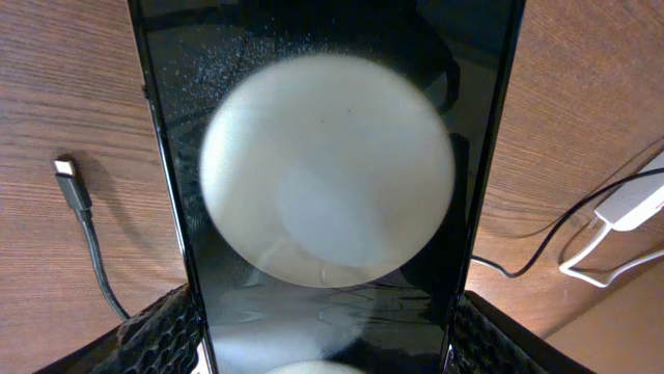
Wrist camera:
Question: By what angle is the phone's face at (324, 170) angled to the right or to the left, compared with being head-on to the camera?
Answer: 0 deg

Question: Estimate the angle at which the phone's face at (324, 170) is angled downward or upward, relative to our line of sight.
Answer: 22 deg down

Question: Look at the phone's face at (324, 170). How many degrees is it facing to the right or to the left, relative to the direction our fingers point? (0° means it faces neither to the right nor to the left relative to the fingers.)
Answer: 1 deg right

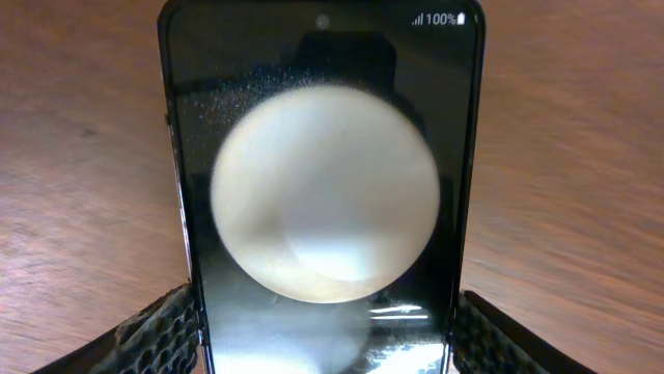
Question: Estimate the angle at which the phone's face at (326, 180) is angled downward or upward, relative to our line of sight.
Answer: 14 deg down

